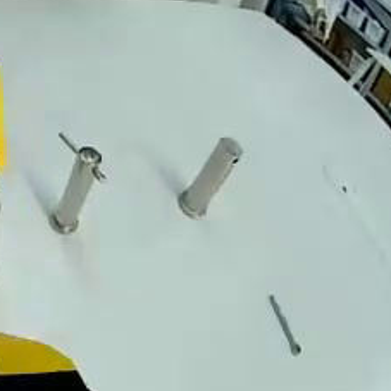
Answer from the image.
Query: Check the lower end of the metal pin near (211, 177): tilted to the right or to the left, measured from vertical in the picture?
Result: left
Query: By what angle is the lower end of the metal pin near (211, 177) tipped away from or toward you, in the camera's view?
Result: 34 degrees away
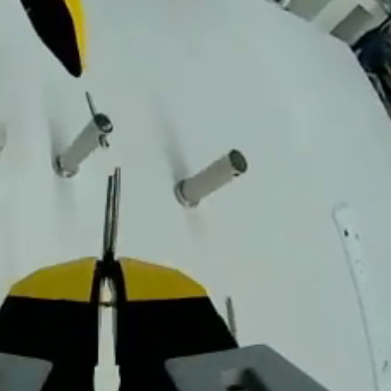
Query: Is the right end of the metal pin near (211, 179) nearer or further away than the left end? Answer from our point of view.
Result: nearer
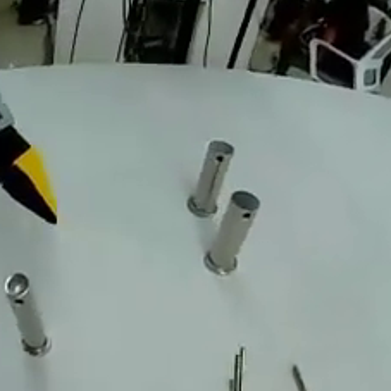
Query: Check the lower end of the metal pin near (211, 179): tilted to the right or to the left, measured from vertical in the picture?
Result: left
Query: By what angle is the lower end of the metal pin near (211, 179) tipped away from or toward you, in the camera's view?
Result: 35 degrees away
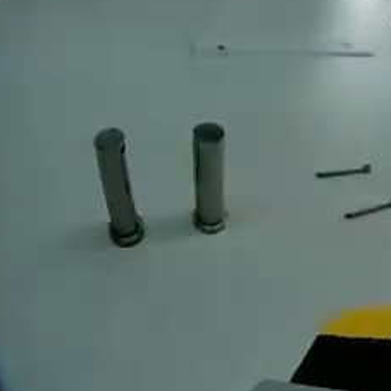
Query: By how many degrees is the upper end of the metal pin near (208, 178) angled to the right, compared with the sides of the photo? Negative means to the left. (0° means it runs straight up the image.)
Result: -1
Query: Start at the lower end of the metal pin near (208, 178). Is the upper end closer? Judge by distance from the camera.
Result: yes
